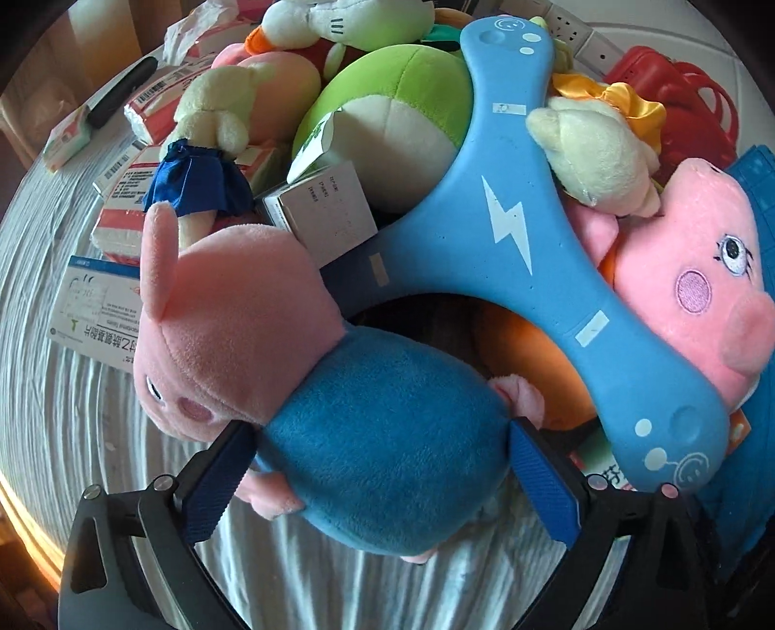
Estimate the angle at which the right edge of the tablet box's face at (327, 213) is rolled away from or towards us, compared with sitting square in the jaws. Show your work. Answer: Normal (right, down, forward): x=0.53, y=0.28, z=-0.80
Line between the fingertips: x=1.00, y=0.01, z=0.03
Result: 30 degrees away
